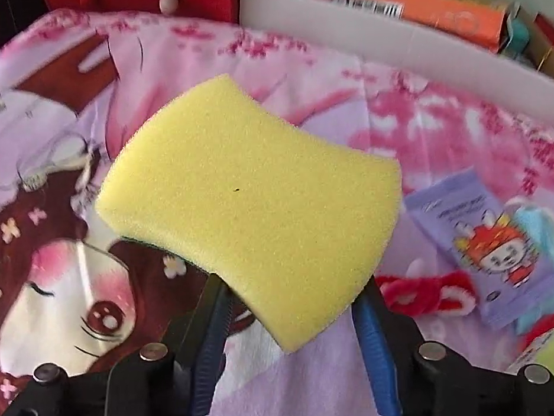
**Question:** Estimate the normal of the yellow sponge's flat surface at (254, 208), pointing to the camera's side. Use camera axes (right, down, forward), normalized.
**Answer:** x=0.04, y=-0.42, z=-0.90

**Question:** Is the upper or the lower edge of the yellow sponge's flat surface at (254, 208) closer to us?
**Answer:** The lower edge.

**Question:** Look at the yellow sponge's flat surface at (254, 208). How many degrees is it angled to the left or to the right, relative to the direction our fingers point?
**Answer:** To the right by 4 deg.

